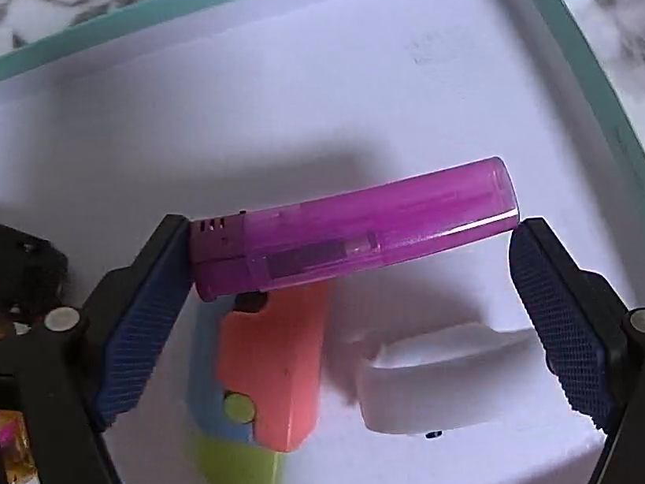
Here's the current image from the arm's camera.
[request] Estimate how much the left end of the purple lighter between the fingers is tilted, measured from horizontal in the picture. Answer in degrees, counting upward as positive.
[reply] -13
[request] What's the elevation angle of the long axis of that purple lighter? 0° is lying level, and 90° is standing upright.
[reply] 3°
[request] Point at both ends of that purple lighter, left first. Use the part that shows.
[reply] <191, 264> and <513, 189>
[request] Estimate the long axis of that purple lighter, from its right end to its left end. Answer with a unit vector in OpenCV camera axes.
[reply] x=-0.98, y=0.22, z=0.01
